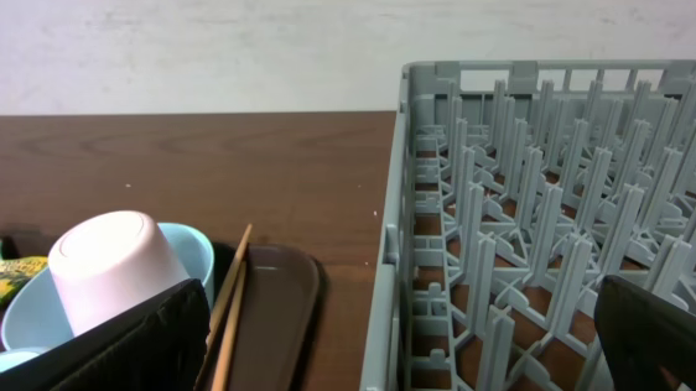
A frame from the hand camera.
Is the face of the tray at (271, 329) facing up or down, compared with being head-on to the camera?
up

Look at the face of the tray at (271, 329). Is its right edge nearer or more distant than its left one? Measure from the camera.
nearer

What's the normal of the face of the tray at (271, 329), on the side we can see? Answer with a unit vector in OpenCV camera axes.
(-0.08, -0.82, -0.57)

